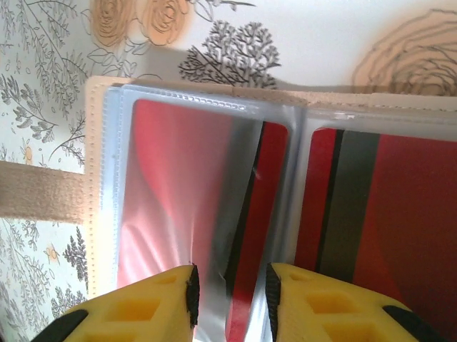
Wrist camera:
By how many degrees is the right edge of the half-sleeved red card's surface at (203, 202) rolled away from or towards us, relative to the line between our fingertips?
27 degrees towards
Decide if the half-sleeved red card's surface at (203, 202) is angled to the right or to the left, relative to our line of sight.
Left
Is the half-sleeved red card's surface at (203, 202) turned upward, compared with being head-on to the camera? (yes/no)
No
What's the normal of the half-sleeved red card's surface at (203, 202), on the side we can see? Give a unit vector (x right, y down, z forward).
[-0.46, 0.13, -0.88]
